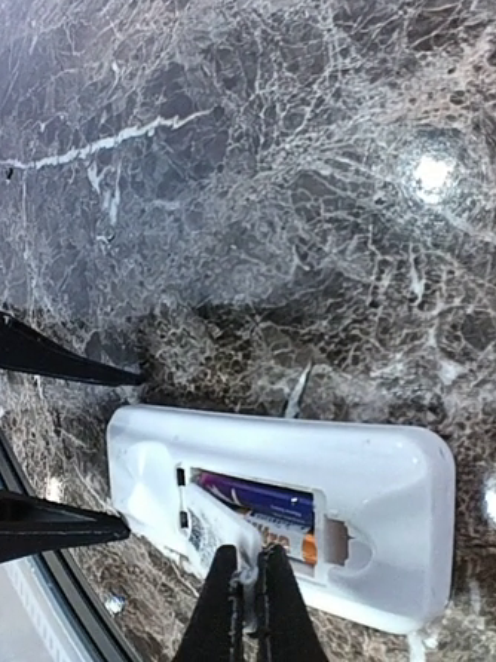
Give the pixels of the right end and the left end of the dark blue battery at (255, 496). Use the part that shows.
(317, 511) and (194, 479)

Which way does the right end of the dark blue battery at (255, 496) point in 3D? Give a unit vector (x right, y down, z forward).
x=0.70, y=-0.04, z=-0.71

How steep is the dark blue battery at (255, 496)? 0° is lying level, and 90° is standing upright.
1°.

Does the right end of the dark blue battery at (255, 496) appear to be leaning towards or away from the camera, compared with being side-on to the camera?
Towards.

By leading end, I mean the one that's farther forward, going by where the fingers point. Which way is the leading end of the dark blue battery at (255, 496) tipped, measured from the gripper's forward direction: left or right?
Left.

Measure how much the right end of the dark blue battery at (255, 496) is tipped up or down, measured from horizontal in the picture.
Down by 15°.

